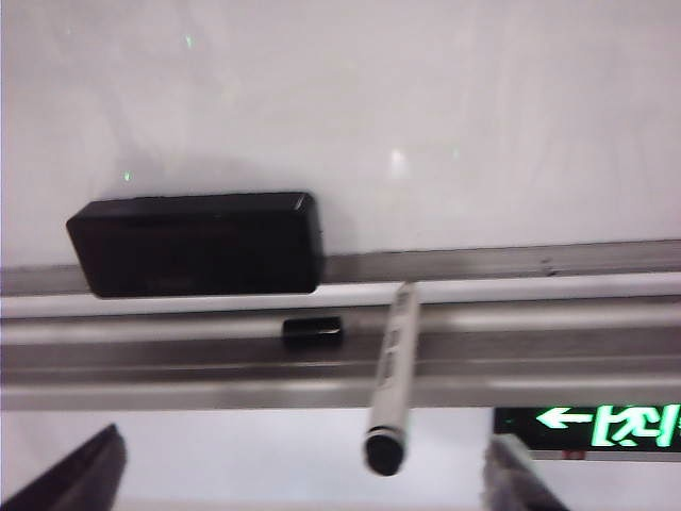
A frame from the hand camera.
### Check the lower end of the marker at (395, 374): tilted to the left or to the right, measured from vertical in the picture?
To the left

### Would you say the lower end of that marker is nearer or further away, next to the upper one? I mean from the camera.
Nearer

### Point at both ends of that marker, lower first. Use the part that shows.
(380, 474) and (409, 283)

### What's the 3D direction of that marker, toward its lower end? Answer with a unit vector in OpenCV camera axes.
(-0.20, 0.41, -0.89)

